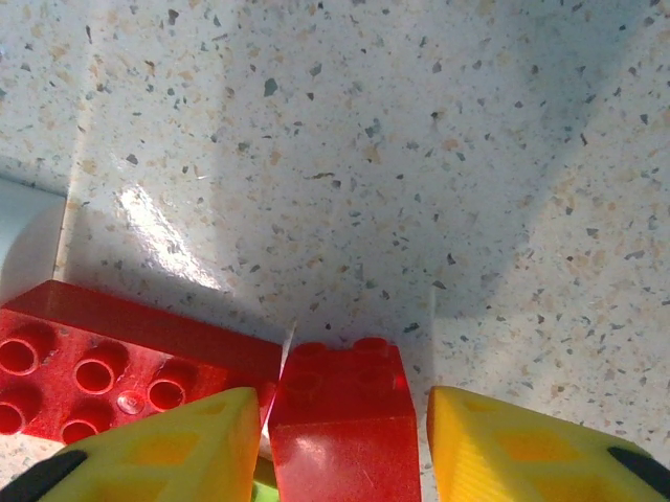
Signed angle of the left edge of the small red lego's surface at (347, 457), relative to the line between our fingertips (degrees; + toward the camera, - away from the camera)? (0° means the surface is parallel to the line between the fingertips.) 0
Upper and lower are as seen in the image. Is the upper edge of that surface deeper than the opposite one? no
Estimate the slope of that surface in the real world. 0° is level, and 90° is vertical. 2°
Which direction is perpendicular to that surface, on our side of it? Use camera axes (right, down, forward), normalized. [-0.02, 0.18, -0.98]
